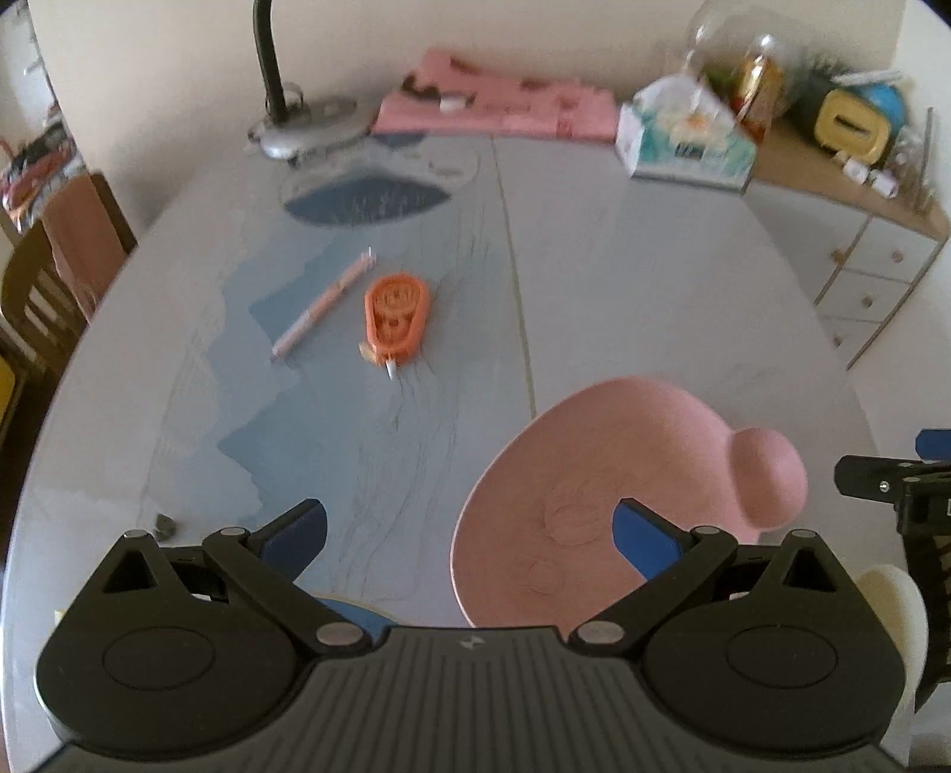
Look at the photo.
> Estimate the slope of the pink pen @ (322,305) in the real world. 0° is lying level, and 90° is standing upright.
1°
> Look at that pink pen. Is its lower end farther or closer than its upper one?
Closer
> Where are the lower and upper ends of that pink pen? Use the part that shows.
(272,360) and (374,252)
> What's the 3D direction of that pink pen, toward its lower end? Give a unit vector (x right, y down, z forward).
x=-0.49, y=0.74, z=-0.45
